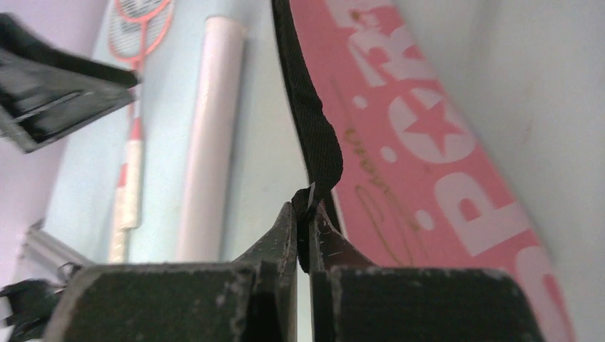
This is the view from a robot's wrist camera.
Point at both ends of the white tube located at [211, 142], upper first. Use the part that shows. [228, 18] and [195, 261]
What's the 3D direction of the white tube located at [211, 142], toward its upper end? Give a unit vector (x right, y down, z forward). x=0.08, y=-0.98, z=0.16
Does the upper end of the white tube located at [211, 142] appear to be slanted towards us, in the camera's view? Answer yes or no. no
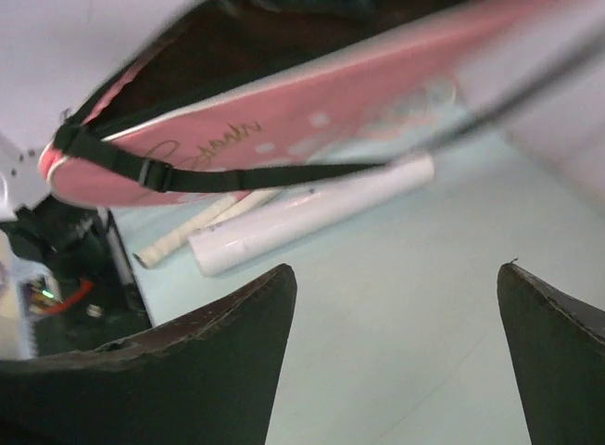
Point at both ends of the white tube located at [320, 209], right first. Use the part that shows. [435, 167] and [194, 256]
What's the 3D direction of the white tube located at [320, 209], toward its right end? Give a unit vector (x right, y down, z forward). x=0.88, y=-0.34, z=0.33
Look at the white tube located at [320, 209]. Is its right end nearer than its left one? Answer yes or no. no
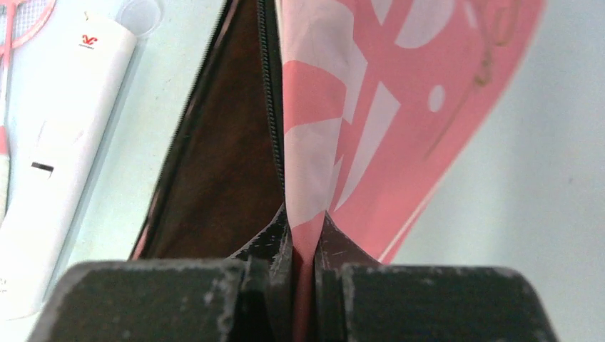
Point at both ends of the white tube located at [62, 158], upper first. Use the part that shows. [108, 18] and [9, 319]
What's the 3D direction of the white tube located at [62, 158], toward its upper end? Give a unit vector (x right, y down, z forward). x=0.21, y=-0.97, z=0.13
